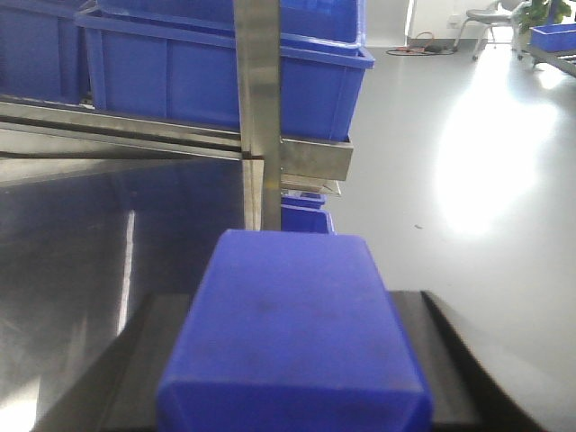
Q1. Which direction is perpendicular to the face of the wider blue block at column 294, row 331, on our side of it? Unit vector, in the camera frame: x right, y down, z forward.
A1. (0.02, -0.90, -0.43)

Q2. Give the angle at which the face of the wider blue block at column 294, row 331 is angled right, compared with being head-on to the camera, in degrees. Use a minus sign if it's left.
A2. 2

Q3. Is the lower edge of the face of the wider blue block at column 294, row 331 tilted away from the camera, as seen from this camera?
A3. no

